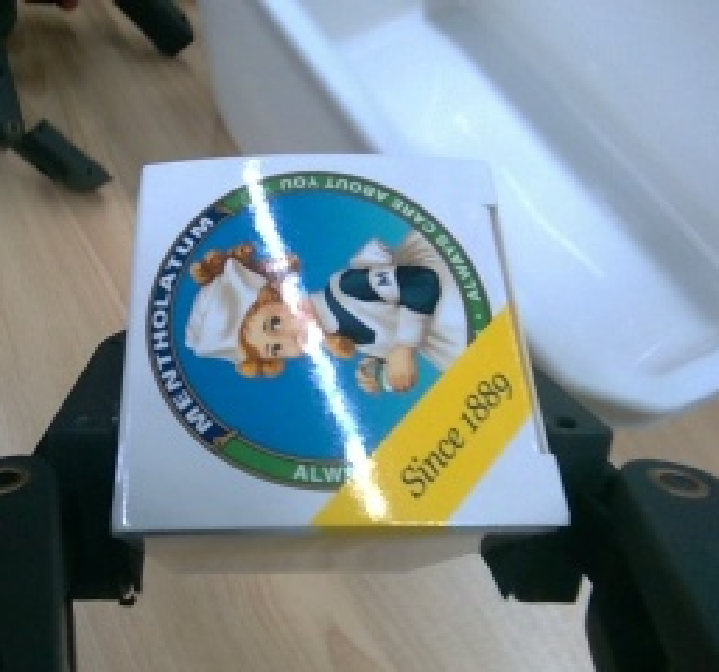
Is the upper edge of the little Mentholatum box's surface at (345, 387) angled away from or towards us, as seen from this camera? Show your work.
Normal (right, down, forward): [0.14, -0.40, -0.91]
Result: away from us
